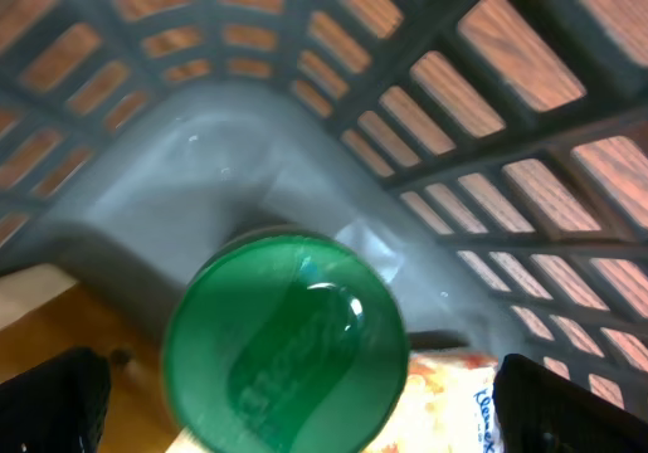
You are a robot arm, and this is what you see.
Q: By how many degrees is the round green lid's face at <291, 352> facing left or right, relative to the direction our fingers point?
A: 3 degrees right
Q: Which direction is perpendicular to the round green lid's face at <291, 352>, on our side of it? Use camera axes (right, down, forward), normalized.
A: x=0.12, y=0.06, z=-0.99
